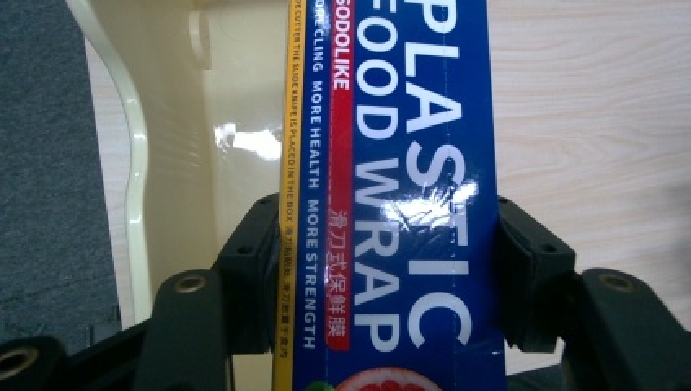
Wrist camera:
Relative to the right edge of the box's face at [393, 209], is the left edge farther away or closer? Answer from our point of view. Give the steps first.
Normal (right, down, forward): [0.08, -0.18, -0.98]
Result: closer
